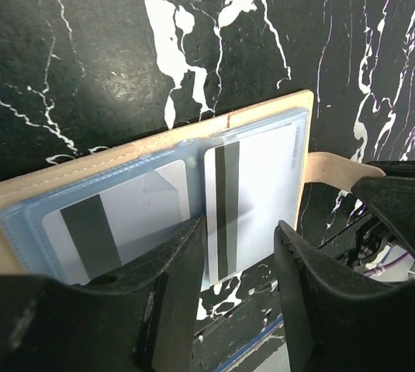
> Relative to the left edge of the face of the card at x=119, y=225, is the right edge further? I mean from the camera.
yes
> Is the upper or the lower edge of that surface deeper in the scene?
lower
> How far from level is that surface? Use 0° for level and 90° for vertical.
2 deg
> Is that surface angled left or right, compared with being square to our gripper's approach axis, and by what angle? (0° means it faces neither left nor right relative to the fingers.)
right by 42 deg
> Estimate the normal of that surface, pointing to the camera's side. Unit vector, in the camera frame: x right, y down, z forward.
(0.57, 0.42, -0.71)
